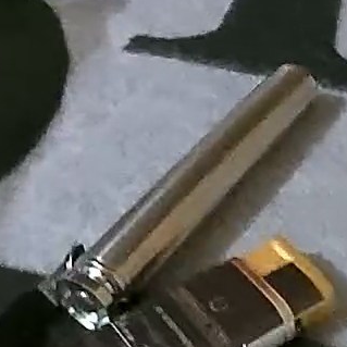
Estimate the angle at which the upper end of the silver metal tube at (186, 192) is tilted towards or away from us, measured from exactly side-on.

40 degrees away

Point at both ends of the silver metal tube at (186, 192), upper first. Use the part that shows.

(306, 72) and (69, 316)

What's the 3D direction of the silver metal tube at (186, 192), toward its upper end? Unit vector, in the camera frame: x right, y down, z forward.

x=0.57, y=-0.56, z=0.61

